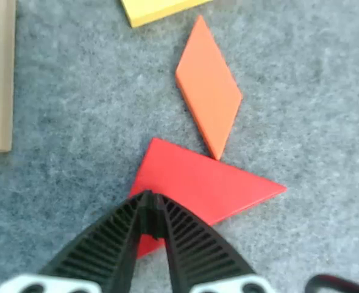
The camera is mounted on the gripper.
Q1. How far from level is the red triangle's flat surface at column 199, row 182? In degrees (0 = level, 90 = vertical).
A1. 5 degrees

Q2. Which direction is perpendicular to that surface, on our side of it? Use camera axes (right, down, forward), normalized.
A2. (-0.03, -0.15, -0.99)

